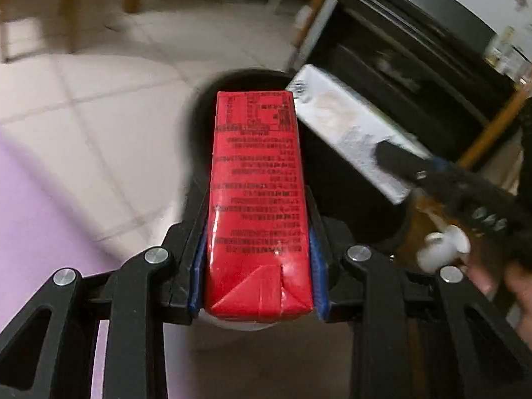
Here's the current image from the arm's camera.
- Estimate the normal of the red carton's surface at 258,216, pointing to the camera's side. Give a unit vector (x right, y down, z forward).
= (0.01, -0.43, -0.90)
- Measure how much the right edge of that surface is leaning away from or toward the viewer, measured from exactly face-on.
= 1 degree toward the viewer
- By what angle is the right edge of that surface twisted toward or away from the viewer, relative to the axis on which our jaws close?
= 2 degrees toward the viewer
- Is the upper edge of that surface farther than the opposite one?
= yes
